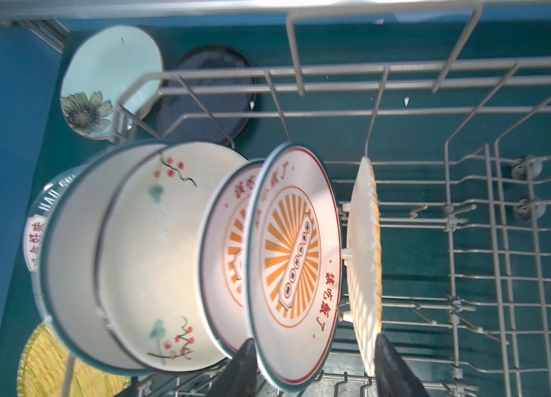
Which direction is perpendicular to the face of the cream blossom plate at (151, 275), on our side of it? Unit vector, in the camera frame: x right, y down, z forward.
(0.72, -0.12, -0.68)
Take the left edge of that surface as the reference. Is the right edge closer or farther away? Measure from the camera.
farther away
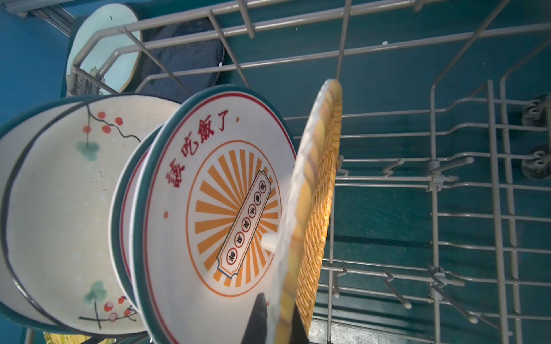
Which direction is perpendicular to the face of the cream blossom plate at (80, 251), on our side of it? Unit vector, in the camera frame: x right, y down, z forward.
(0.73, -0.16, -0.66)
